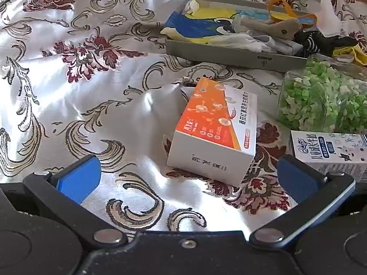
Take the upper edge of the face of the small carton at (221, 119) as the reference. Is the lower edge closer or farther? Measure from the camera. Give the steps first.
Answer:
Normal (right, down, forward): [0.21, -0.76, -0.62]
Result: Closer.
